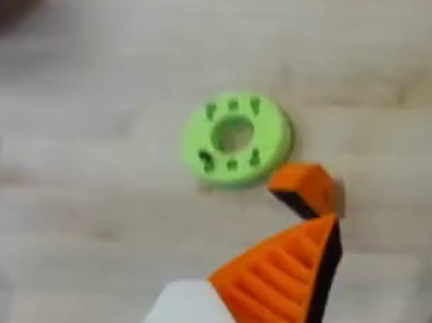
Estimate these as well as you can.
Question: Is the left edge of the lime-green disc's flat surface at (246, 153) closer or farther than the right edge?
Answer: farther

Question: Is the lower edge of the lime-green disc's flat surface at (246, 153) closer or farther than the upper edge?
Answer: closer

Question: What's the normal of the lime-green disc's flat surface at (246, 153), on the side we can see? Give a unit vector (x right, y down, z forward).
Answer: x=-0.44, y=-0.39, z=-0.81

